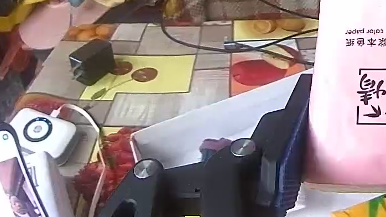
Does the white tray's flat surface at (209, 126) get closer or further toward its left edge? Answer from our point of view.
Closer.
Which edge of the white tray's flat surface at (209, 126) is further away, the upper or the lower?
Lower.
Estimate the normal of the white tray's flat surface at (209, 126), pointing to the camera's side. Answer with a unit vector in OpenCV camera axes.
x=0.30, y=0.36, z=-0.88
